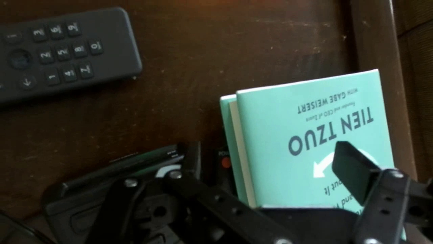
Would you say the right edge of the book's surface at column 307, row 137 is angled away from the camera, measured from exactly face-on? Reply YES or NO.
YES

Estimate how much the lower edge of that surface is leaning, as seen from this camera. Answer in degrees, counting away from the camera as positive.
0

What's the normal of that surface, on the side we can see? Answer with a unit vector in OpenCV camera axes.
x=0.44, y=-0.05, z=-0.90

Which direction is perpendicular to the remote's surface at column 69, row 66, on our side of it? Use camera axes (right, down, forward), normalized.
x=0.29, y=0.01, z=-0.96

